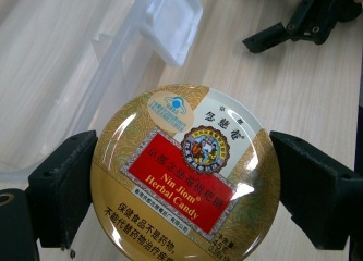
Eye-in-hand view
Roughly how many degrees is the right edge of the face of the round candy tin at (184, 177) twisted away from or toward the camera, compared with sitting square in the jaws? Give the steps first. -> Normal (right, down, forward): [0.09, -0.13, -0.99]
Line between the fingertips: [1.00, 0.00, 0.08]
Result: 0 degrees
